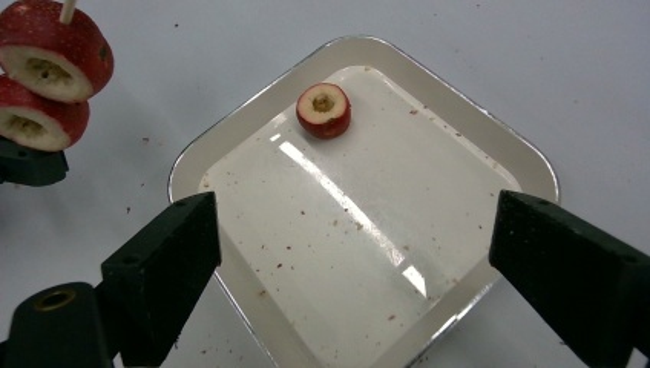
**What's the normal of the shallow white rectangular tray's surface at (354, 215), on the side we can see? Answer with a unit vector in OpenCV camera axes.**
(-0.14, -0.40, -0.91)

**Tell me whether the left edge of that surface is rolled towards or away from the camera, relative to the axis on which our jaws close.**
Away.

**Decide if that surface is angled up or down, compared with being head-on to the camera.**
Up.

